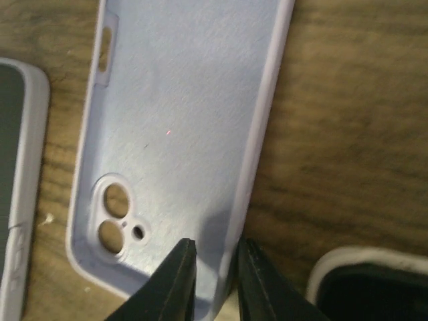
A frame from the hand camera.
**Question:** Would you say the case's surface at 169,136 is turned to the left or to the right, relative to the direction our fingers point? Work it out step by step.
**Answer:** Normal (right, down, forward): [-0.37, 0.02, -0.93]
Fingers: [0.01, -0.42, 0.91]
Result: Left

